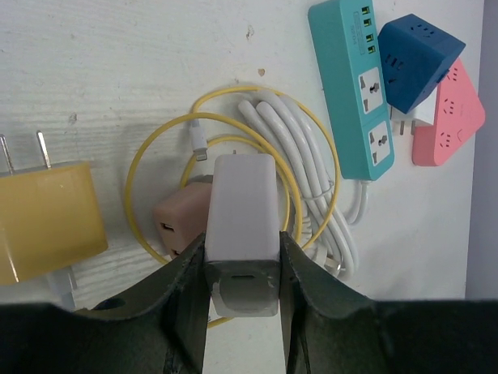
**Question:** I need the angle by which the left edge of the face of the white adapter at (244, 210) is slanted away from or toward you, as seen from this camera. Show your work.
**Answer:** Normal (right, down, forward): [-0.08, -0.60, -0.80]
Result: Away by 6°.

